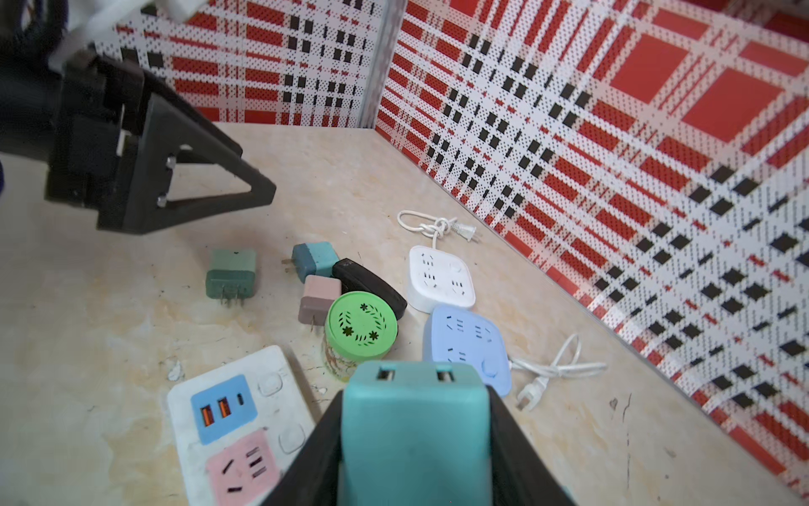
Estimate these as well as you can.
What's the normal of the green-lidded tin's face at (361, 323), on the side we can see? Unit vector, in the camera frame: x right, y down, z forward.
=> [0.34, -0.72, -0.61]
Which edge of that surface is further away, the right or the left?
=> the right edge
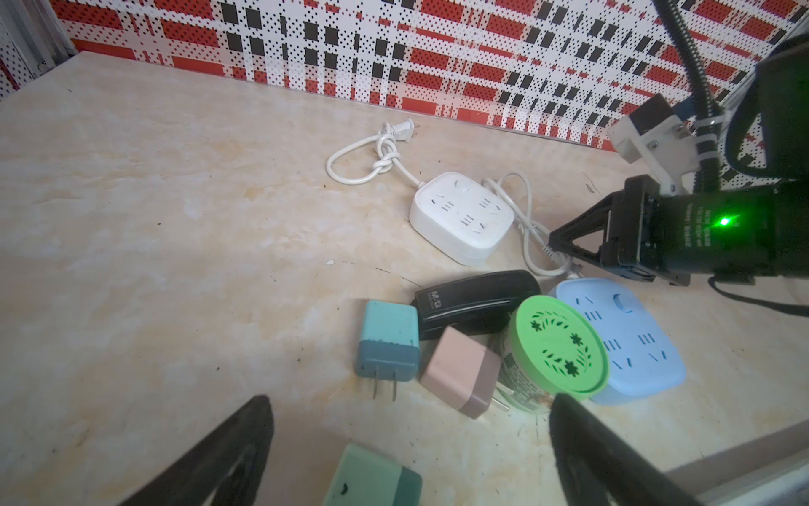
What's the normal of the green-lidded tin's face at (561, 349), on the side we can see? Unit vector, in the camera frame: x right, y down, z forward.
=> [0.23, -0.64, -0.73]
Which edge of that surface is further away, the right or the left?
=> the right edge
